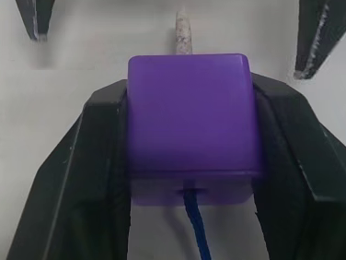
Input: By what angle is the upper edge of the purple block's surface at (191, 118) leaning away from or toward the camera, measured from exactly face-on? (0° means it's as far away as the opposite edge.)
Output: 21 degrees away from the camera
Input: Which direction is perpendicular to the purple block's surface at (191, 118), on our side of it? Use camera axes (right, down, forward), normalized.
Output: [-0.01, -0.33, -0.94]
